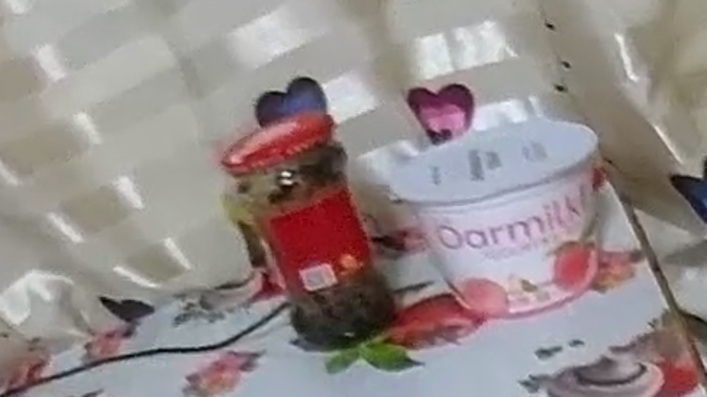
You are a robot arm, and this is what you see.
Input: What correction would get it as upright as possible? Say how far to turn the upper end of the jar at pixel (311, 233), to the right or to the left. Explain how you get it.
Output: Ends: upper (270, 123); lower (353, 343)
Axis, lower to upper (right, down, forward): (-0.31, -0.90, -0.32)
Up: (-0.33, -0.90, -0.30)
Result: Turn it 1° left
